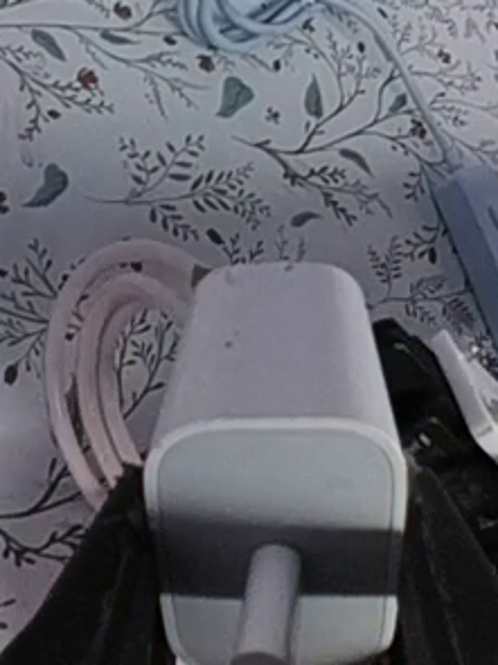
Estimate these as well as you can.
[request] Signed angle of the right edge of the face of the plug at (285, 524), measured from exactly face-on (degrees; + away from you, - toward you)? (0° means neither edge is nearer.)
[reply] -1
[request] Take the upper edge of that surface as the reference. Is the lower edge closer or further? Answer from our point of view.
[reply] Further.
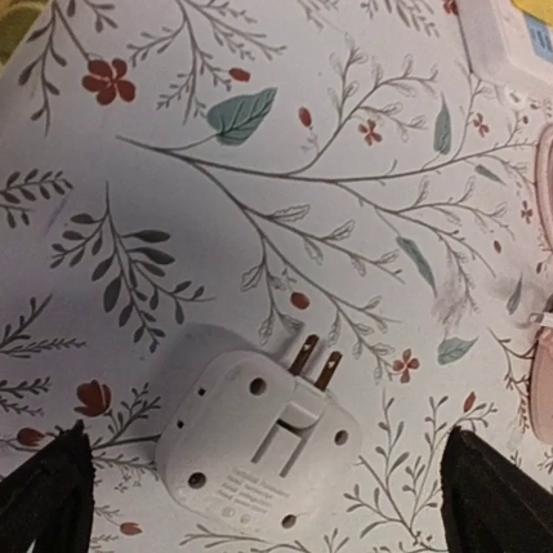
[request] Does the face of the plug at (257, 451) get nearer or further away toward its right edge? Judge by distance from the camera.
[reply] Further away.
